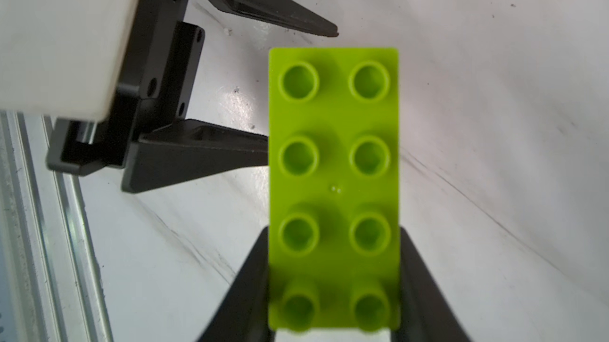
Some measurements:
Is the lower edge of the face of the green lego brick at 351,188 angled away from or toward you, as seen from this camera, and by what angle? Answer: 15° away from me
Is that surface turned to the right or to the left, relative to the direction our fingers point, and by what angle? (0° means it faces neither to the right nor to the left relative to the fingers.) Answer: 1° to the left
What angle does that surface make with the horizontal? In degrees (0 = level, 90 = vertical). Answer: 12°
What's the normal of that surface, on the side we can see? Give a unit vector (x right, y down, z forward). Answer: [-0.10, 0.21, -0.97]
